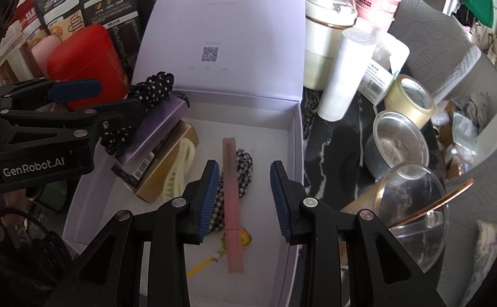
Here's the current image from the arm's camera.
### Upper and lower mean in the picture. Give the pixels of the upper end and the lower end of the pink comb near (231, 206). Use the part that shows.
(228, 137) and (236, 273)

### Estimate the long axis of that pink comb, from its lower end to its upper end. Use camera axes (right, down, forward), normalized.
[-0.08, -0.89, 0.45]

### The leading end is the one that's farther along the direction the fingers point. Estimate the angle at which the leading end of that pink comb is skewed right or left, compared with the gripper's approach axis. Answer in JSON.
{"direction": "left", "degrees": 5}

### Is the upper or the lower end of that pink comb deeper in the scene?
Upper.

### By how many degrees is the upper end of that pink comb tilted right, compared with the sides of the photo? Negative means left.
-3

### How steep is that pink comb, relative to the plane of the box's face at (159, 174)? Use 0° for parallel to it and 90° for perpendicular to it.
34°.

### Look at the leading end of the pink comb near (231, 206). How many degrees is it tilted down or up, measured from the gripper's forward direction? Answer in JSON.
{"direction": "up", "degrees": 37}

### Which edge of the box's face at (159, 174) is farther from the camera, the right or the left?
Right.

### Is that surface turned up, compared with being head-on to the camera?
No.

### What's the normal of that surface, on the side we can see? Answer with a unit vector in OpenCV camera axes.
[0.87, 0.41, -0.25]

